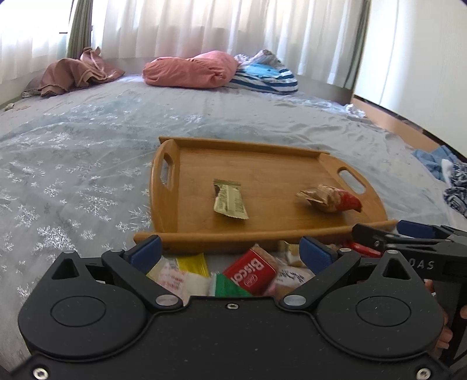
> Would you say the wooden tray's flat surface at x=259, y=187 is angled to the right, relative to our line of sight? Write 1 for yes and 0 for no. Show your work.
Normal (right, down, forward): [0.16, -0.81, -0.56]
Result: 1
